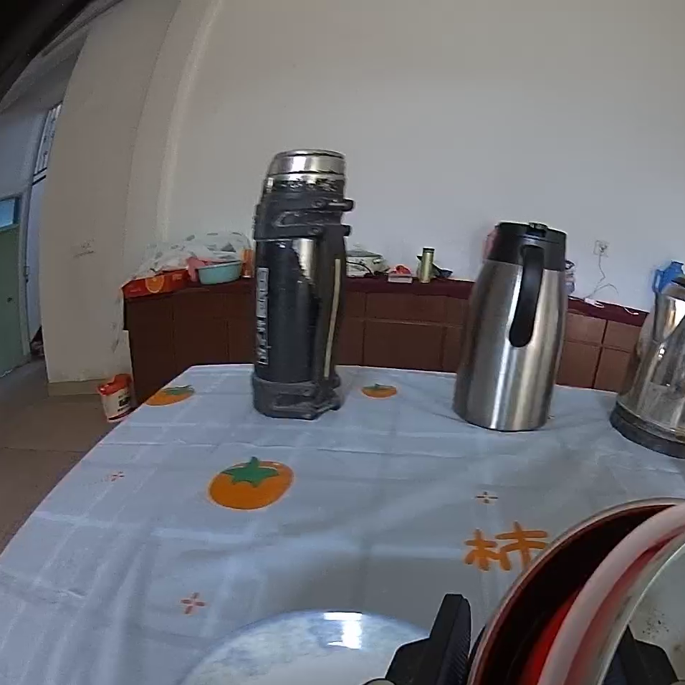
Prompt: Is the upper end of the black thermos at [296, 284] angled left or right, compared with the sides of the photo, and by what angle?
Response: Right by 3°.

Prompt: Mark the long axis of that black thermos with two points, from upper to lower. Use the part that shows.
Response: [311, 150] and [298, 421]

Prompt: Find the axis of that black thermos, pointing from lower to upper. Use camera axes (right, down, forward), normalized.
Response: x=0.00, y=-0.98, z=-0.22

